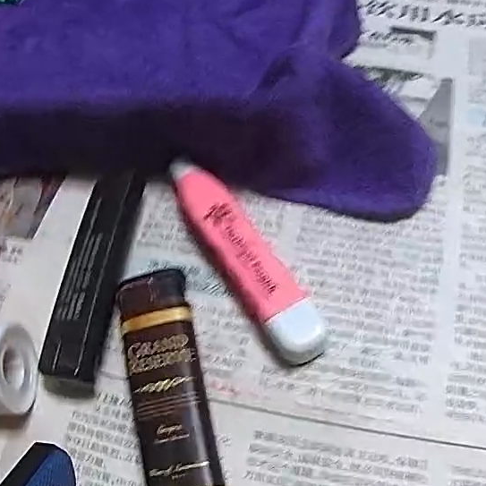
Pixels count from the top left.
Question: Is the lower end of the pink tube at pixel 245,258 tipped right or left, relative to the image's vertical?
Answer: right

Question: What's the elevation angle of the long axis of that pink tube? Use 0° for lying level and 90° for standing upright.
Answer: 1°

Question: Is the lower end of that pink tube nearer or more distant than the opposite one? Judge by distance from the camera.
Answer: nearer

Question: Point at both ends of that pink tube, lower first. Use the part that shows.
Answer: 314,357 and 177,160

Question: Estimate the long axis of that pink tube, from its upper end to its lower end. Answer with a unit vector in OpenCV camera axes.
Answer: (0.49, 0.69, -0.52)

